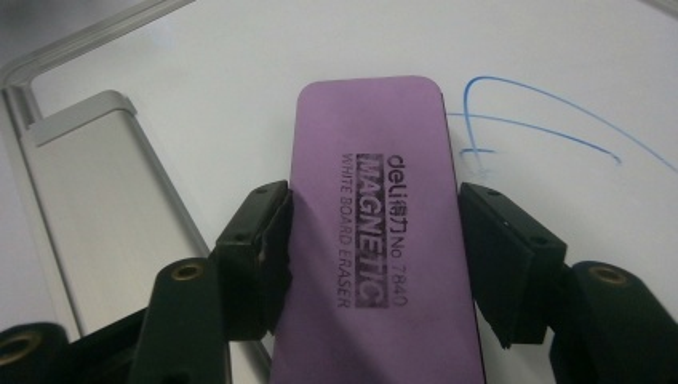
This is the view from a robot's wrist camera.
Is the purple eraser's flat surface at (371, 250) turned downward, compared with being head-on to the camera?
Nope
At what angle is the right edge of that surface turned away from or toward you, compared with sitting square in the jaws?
Toward me by 5 deg
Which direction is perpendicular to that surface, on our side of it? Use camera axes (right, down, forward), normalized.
x=-0.07, y=-0.40, z=-0.91
